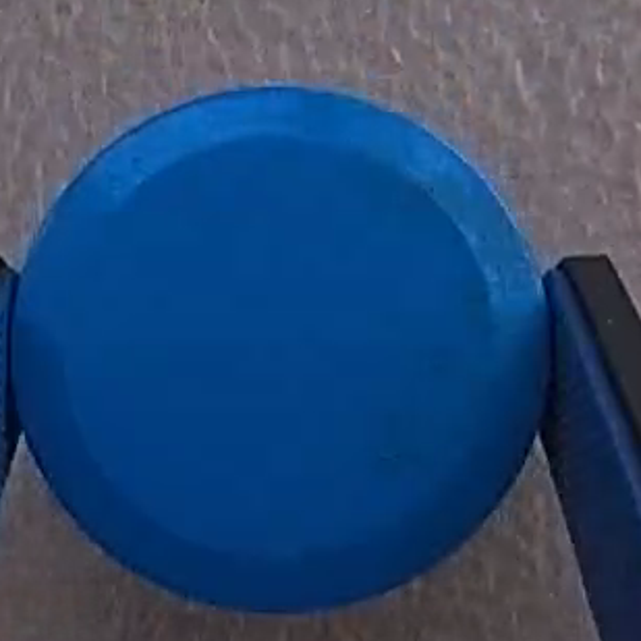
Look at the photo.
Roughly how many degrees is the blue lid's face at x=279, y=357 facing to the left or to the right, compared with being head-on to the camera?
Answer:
To the left by 2°.
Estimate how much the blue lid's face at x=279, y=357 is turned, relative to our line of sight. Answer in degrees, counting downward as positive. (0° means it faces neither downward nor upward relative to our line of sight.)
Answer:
1
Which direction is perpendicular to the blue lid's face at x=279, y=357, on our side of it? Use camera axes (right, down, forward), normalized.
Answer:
(-0.01, -0.01, -1.00)
